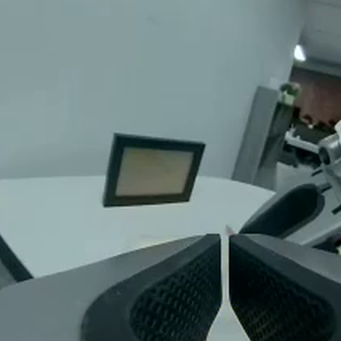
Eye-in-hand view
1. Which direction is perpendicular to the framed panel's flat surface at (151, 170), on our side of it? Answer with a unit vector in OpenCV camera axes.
x=0.46, y=0.42, z=-0.78
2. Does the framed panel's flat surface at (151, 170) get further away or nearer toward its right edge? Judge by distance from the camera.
further away
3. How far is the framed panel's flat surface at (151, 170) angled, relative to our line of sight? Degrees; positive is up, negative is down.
-28
